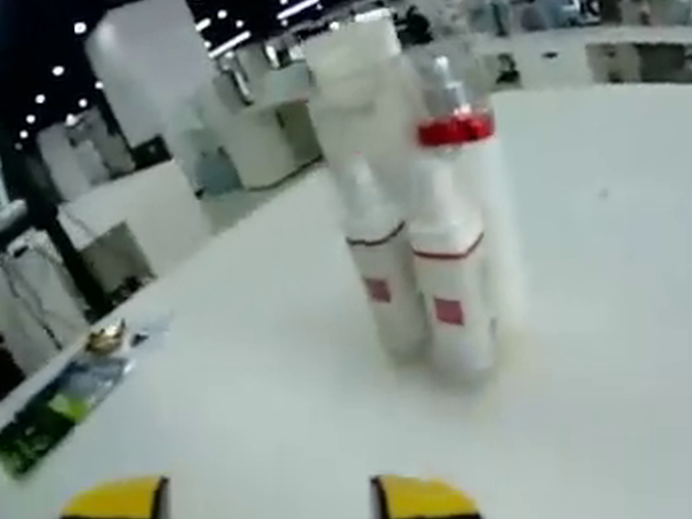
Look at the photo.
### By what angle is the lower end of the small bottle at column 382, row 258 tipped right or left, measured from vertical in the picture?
Right by 16 degrees

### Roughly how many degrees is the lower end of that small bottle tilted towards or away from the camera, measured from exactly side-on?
Away by 24 degrees

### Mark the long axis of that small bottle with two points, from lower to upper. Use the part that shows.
column 408, row 359 and column 352, row 159

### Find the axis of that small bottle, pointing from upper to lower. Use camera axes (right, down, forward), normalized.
[0.29, 0.89, 0.36]

